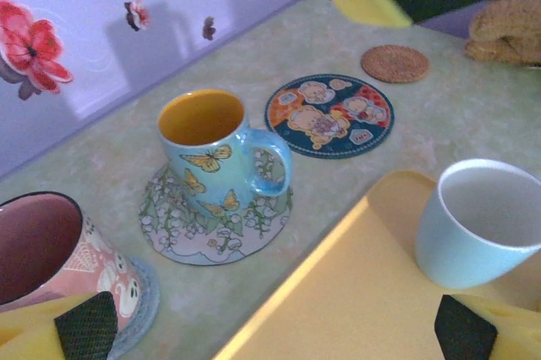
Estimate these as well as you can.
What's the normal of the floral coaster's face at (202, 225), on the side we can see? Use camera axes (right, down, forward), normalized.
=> (-0.06, -0.64, -0.77)
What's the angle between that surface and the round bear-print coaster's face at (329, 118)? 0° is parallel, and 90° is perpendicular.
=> 0°.
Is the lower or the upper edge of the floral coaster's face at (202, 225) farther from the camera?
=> Upper.
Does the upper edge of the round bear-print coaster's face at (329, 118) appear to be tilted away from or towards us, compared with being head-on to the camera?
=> Away.
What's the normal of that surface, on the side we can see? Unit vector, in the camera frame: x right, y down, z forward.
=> (-0.06, -0.64, -0.77)
